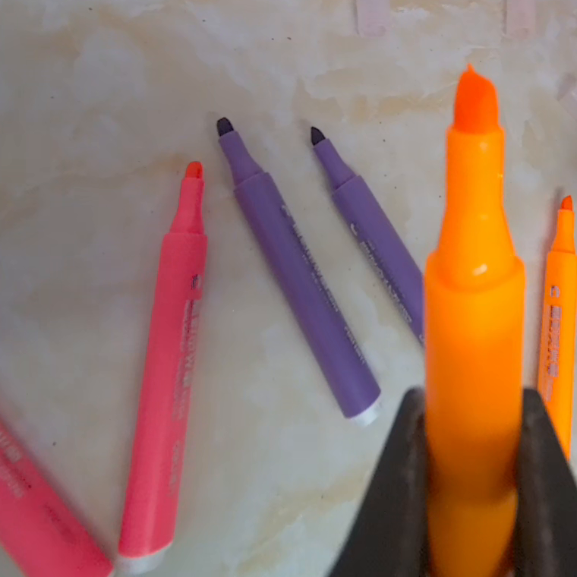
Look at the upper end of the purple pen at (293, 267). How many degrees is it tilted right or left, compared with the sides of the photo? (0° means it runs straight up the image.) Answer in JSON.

{"direction": "left", "degrees": 27}

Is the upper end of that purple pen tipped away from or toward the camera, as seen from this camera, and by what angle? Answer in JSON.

{"direction": "away", "degrees": 2}

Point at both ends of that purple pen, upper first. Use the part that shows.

(219, 118) and (370, 421)

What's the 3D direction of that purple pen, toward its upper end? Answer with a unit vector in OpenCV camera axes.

(-0.48, -0.87, 0.01)

